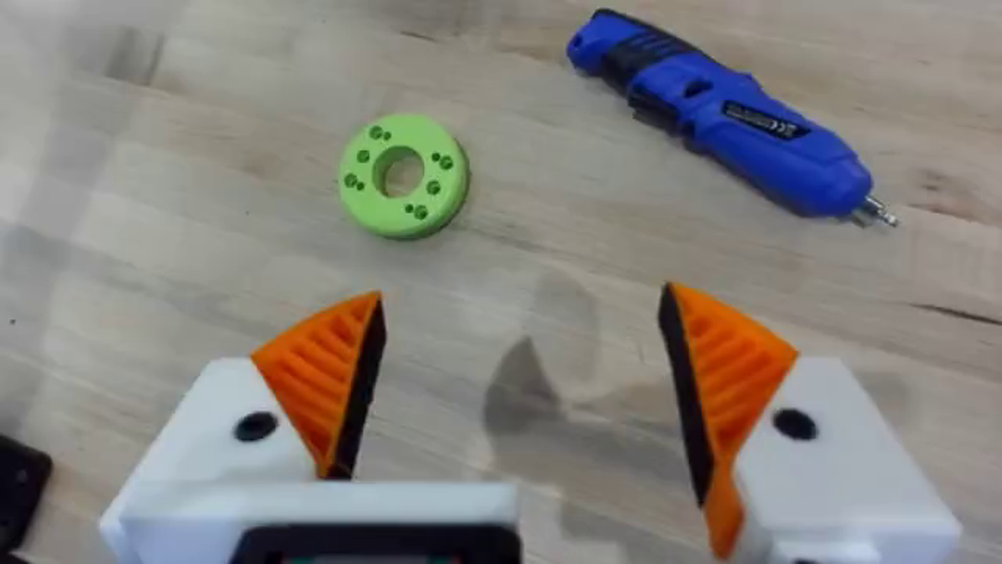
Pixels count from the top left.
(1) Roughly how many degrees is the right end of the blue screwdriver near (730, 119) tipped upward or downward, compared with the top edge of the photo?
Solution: down by 34°
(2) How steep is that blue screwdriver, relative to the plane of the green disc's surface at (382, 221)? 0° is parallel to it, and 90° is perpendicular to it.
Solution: 0°
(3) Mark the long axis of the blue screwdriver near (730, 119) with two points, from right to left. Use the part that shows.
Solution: (893, 227) and (582, 21)
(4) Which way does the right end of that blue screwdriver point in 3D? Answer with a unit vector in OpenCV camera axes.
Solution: (0.74, 0.62, -0.24)
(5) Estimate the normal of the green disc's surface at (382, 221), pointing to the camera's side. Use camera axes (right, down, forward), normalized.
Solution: (-0.16, -0.17, -0.97)
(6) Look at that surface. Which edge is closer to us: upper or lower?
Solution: lower
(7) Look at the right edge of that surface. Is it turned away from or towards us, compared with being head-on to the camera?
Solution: towards
